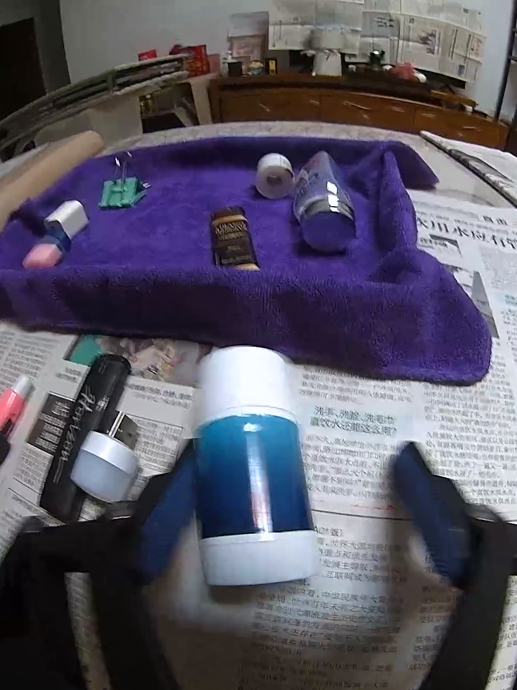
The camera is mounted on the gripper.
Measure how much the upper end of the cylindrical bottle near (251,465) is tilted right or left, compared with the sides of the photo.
Left by 5°
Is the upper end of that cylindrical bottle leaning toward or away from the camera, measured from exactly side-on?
Away
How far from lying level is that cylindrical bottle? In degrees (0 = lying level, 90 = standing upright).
3°
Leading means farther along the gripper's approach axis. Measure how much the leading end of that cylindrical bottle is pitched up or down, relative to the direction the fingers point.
Up by 44°
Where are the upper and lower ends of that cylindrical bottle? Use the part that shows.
(243,346) and (265,583)
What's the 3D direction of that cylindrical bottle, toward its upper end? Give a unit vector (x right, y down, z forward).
x=-0.07, y=-0.82, z=0.57
